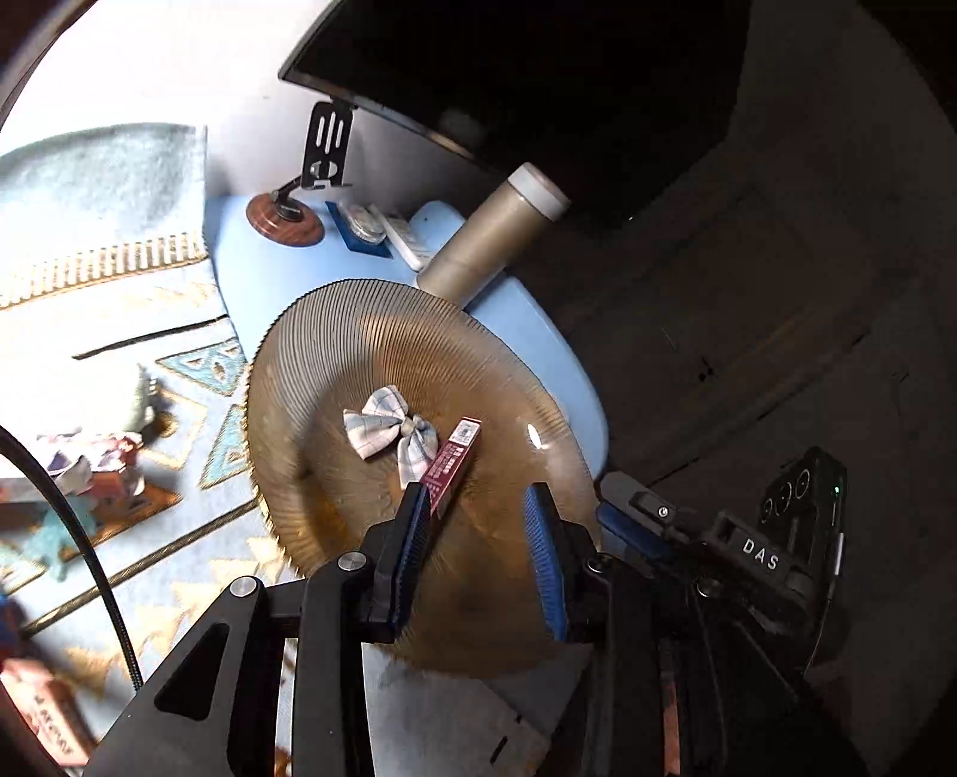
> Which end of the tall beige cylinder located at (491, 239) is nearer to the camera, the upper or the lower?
the upper end
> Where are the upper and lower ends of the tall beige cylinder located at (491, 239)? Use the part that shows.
(549, 180) and (435, 302)
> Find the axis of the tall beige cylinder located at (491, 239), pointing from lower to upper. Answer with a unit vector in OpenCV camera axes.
x=0.64, y=-0.58, z=-0.51
